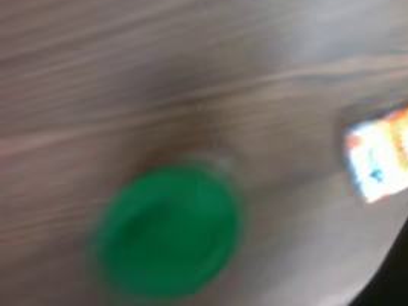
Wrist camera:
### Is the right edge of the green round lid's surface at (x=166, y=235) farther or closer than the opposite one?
closer

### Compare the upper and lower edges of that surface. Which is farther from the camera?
the lower edge

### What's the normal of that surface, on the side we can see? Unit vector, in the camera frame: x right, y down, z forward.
(-0.18, 0.11, -0.98)

